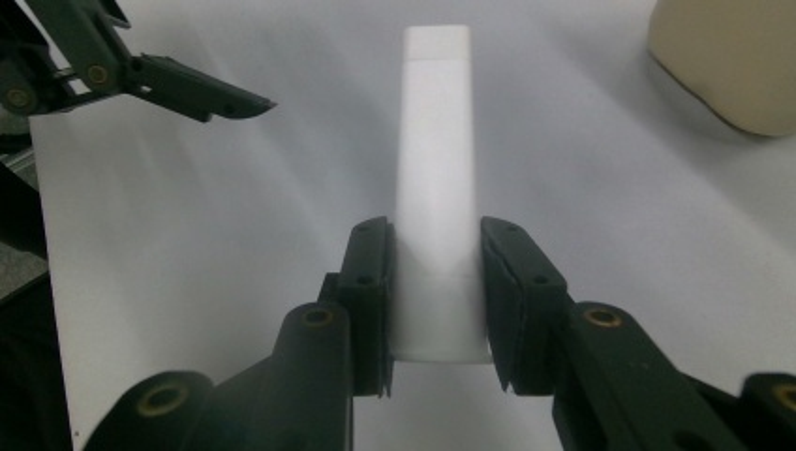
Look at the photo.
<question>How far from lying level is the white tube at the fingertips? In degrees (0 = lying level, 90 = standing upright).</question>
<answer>9°</answer>
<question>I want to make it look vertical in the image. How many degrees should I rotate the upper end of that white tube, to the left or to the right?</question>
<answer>0°</answer>
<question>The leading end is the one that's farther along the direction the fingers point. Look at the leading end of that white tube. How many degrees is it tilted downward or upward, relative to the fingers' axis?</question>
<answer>59° up</answer>
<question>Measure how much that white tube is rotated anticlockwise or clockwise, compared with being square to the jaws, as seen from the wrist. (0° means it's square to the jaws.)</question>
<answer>1° clockwise</answer>
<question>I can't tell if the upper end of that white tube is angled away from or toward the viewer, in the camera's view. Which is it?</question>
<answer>Away</answer>
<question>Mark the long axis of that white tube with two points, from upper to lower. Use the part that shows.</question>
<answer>(x=436, y=26) and (x=436, y=361)</answer>
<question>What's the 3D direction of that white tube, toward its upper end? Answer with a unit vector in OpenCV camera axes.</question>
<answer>x=0.02, y=-0.98, z=0.22</answer>
